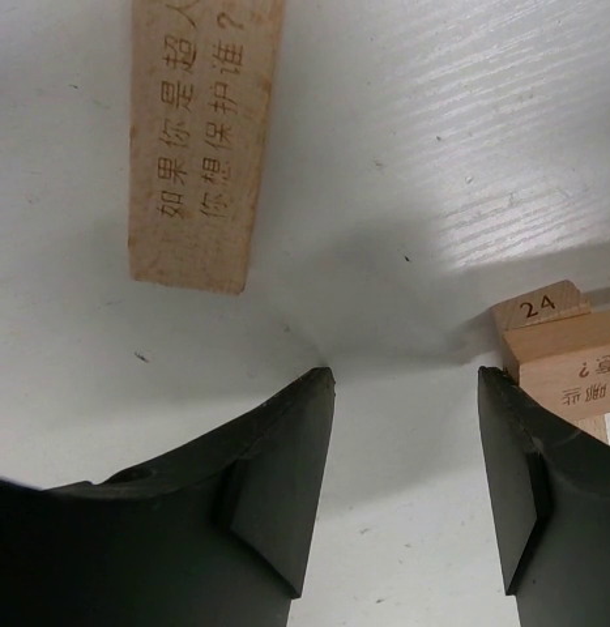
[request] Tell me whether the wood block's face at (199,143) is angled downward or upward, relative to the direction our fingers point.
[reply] Upward.
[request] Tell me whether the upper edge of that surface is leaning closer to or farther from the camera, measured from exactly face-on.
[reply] Closer to the camera.
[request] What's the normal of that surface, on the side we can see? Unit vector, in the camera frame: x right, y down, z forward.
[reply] x=-0.02, y=0.51, z=-0.86
